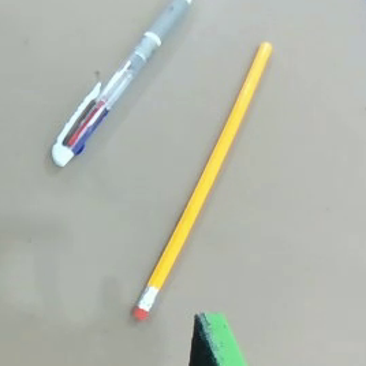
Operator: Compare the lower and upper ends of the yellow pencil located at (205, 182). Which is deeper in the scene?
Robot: The upper end
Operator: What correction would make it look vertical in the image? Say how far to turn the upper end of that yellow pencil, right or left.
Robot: Turn it left by 25°
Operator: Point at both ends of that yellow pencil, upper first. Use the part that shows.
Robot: (267, 42) and (136, 318)
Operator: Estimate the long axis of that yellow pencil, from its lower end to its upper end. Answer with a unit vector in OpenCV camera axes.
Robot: (0.42, -0.83, 0.36)
